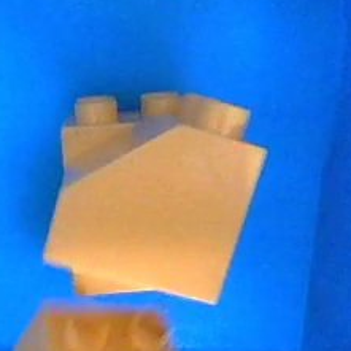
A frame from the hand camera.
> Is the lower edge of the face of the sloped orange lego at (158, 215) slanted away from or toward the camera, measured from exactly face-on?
Away
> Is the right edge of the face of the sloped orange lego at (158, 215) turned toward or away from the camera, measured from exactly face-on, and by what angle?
7 deg away
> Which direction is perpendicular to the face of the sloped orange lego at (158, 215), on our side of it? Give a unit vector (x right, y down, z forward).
x=0.15, y=0.14, z=-0.98
